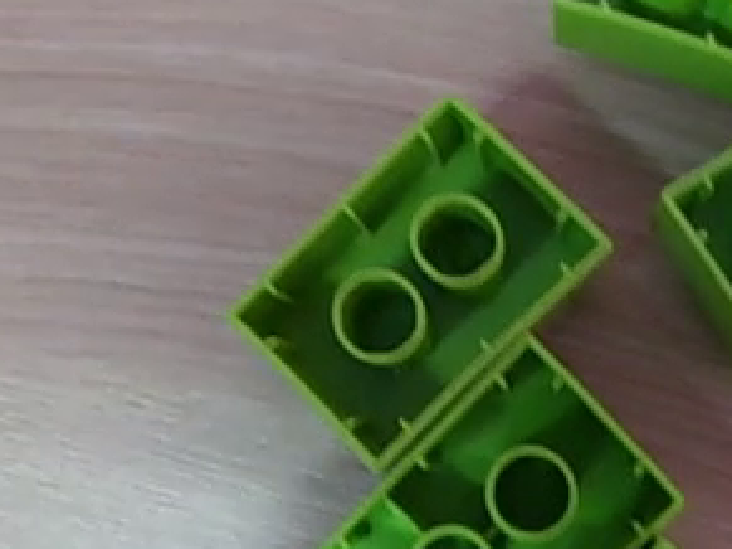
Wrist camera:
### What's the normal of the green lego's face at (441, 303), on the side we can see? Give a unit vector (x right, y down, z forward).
(-0.19, -0.19, -0.96)

